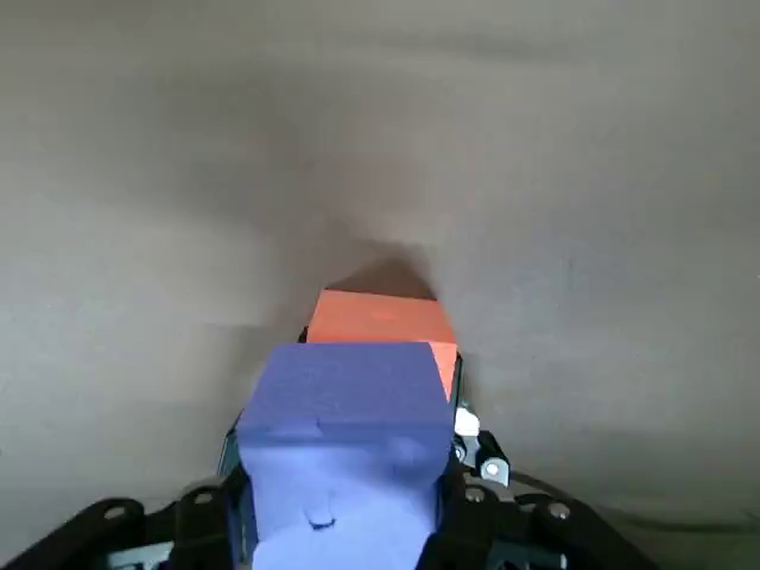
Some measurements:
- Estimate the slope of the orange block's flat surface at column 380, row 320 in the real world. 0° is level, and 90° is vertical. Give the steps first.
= Normal (right, down, forward): [0.10, -0.96, -0.27]
Up: [0.00, 0.27, -0.96]
Result: 89 deg
